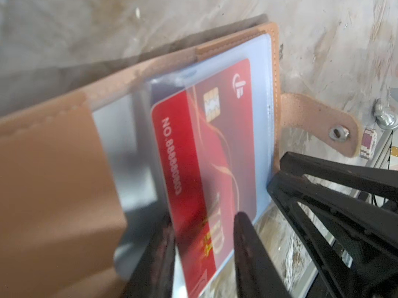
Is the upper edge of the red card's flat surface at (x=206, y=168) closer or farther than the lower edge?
closer

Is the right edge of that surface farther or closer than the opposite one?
farther

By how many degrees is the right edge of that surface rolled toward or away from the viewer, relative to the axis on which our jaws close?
45° away from the viewer

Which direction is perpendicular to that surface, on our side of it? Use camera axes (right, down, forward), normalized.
(0.69, 0.30, -0.66)

